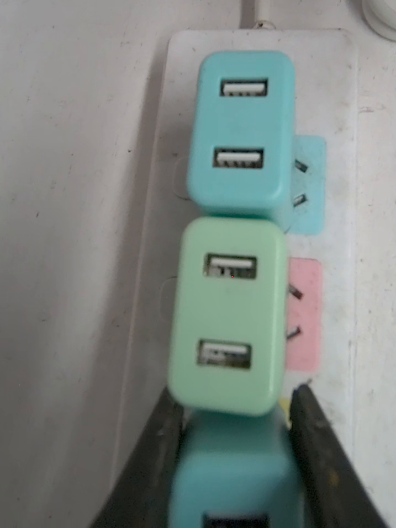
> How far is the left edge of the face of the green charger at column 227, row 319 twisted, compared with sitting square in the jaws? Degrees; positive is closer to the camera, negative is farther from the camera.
-6
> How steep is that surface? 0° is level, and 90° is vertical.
2°.
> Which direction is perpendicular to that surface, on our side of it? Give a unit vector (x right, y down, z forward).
(-0.20, -0.03, -0.98)
